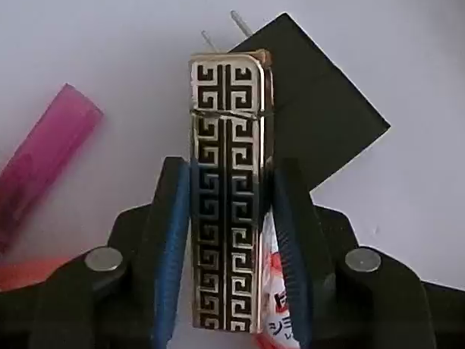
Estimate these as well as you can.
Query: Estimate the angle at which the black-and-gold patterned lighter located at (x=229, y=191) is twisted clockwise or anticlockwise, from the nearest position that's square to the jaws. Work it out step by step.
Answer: Ends: upper (x=236, y=49); lower (x=222, y=332)
Axis, lower to upper (right, down, forward): x=0.05, y=-0.99, z=-0.10
Fingers: x=-0.02, y=-0.50, z=0.86
Result: 3 deg clockwise
